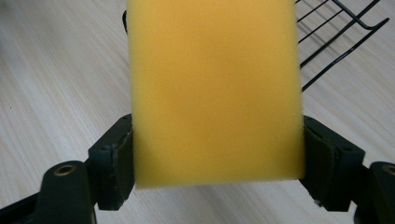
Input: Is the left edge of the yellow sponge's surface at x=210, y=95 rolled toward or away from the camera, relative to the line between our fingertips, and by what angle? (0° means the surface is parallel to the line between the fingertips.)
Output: Away by 1 deg.
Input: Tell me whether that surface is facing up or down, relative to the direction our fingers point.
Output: Up.
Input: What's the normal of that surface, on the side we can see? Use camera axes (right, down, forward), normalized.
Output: [-0.01, -0.01, -1.00]
